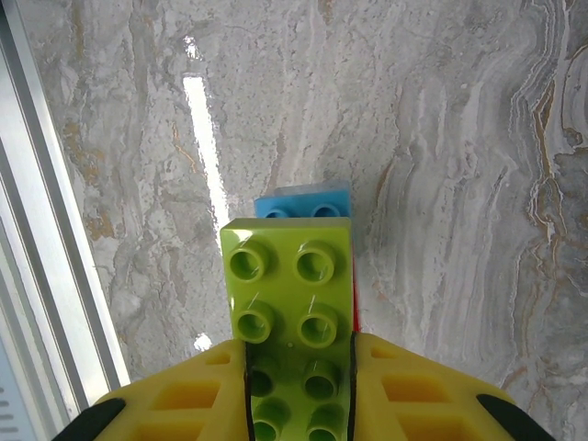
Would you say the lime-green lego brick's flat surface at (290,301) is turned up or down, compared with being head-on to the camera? down
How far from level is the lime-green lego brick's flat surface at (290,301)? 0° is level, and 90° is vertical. 2 degrees
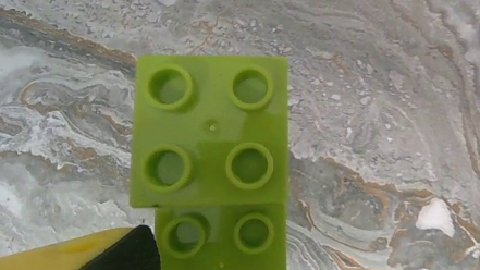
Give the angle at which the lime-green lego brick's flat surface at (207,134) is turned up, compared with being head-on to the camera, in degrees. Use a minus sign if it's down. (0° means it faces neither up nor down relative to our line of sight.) 2
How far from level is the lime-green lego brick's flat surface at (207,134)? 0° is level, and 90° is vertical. 2 degrees
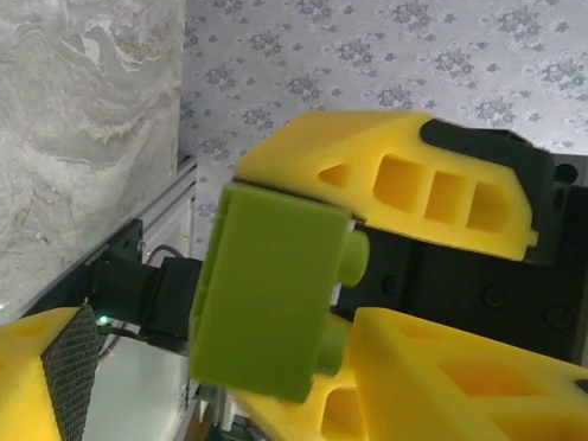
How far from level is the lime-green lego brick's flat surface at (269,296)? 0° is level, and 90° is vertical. 76 degrees
